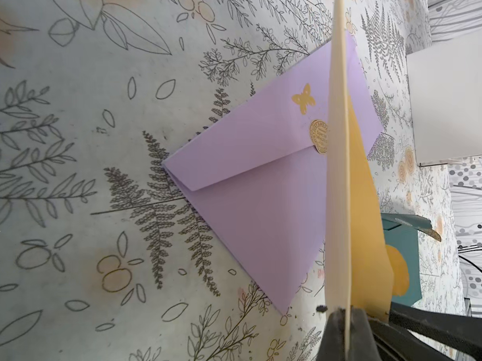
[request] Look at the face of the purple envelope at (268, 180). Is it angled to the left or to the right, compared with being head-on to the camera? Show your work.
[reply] Normal (right, down, forward): x=0.61, y=-0.07, z=-0.79
Result: right
